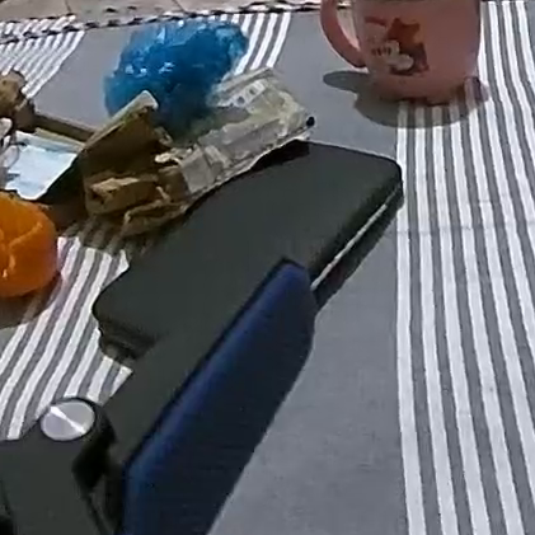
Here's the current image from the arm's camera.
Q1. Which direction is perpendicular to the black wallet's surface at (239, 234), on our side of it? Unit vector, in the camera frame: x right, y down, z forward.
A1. (-0.20, -0.76, -0.62)

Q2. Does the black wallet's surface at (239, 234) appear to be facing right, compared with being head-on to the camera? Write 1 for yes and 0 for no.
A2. 0

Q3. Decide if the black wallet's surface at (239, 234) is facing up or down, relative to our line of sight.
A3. up

